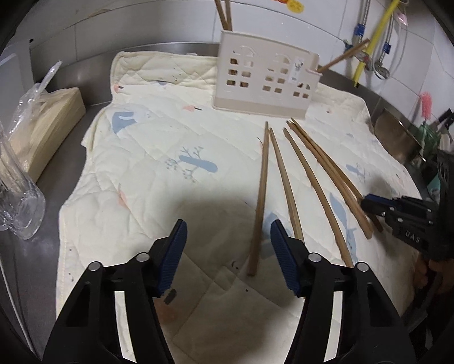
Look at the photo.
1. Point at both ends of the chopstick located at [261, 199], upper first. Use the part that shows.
[267, 121] and [251, 276]
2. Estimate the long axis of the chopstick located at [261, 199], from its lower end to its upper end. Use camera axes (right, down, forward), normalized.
(0.20, -0.74, 0.65)
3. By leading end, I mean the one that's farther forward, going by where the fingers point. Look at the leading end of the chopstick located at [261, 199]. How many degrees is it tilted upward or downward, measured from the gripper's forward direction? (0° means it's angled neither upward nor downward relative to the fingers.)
Upward by 32°
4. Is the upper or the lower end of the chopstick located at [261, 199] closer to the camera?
The lower end
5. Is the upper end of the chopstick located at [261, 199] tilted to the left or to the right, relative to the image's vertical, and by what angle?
To the right by 6°
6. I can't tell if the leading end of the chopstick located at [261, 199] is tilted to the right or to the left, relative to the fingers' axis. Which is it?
To the right
